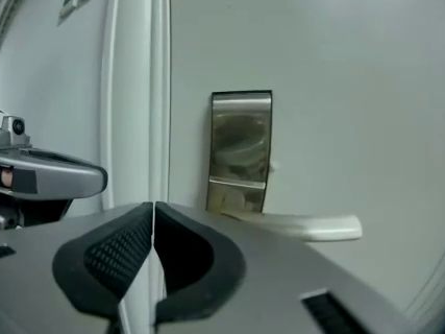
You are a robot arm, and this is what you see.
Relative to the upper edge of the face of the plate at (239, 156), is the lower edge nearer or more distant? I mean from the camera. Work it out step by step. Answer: Normal (right, down, forward): x=-0.17, y=0.21, z=-0.96
Result: more distant
